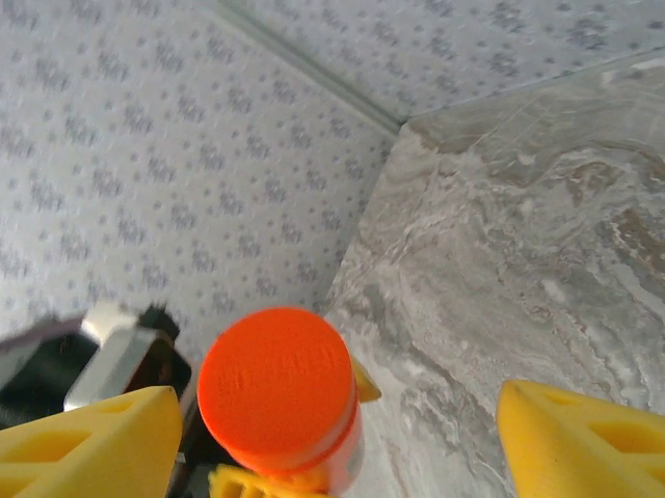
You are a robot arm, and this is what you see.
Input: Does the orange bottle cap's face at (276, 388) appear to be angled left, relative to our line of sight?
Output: Yes.
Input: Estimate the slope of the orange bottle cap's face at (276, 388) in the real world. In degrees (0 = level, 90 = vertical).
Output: 48 degrees.
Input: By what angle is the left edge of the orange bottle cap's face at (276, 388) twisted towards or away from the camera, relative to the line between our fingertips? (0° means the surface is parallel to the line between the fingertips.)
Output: 6 degrees away.
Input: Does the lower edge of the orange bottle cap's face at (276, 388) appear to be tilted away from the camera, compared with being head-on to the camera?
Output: No.
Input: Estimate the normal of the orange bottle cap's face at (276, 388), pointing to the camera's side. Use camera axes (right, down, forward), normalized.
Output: [-0.13, -0.51, -0.85]
